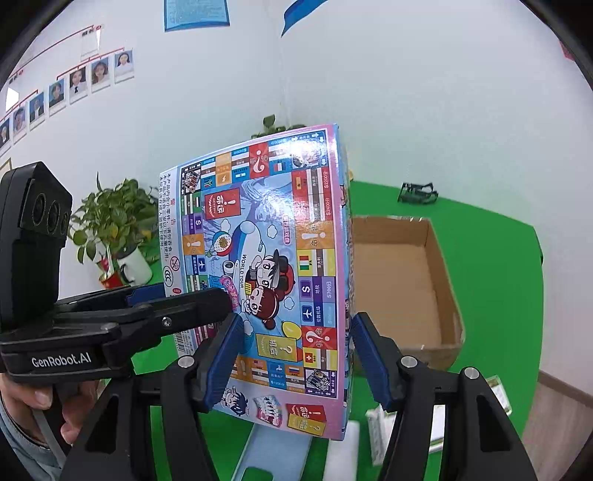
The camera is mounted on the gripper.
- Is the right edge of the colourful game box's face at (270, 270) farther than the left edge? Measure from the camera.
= no
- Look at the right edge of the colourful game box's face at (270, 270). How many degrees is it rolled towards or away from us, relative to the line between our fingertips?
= 23° towards us
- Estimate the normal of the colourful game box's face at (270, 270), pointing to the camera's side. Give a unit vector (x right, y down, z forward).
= x=-0.37, y=0.01, z=-0.93
